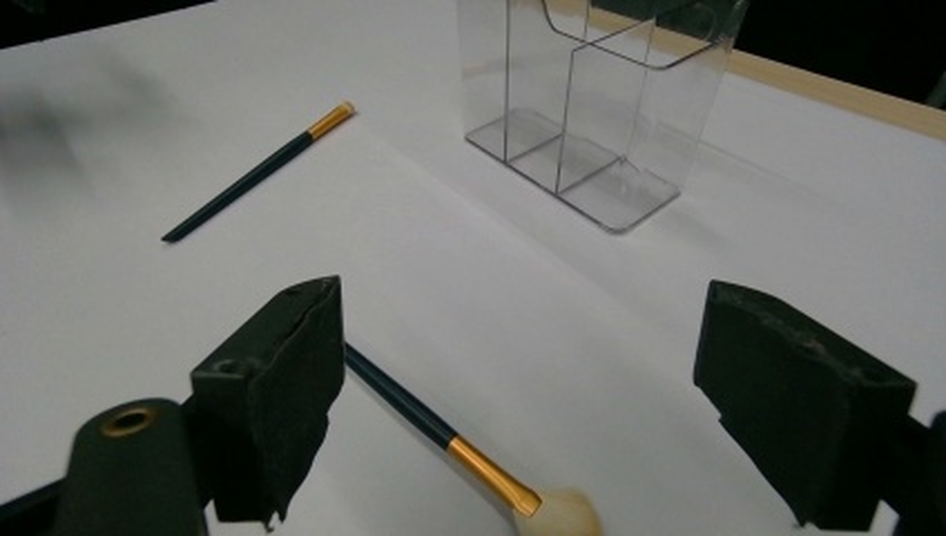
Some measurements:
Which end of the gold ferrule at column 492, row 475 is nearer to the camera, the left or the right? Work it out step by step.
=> Ends: right column 536, row 511; left column 451, row 441
Axis, left to right (right, down, forward): [0.76, 0.44, -0.48]
Result: the right end
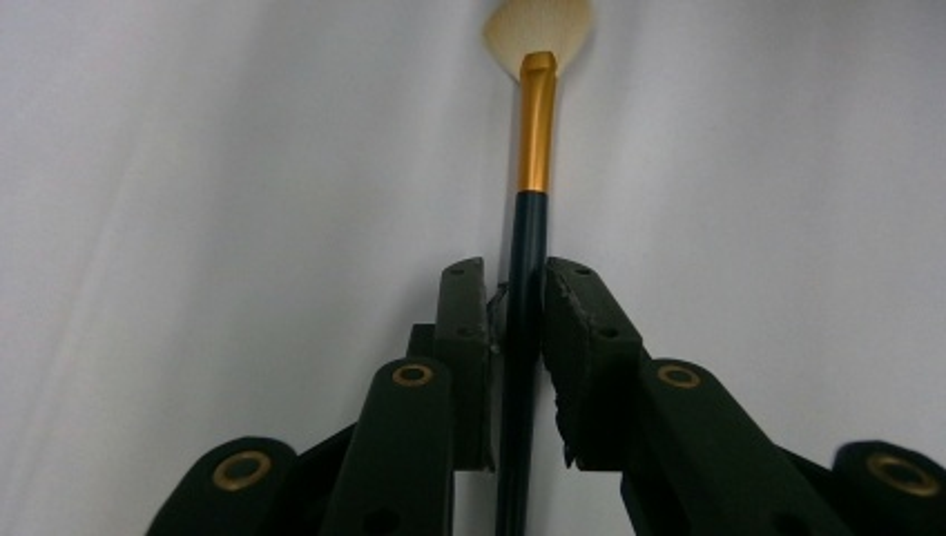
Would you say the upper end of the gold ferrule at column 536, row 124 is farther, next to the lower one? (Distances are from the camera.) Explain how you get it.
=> Ends: upper column 540, row 52; lower column 532, row 191
Axis, lower to upper (right, down, forward): [0.07, -0.99, 0.12]
Result: yes
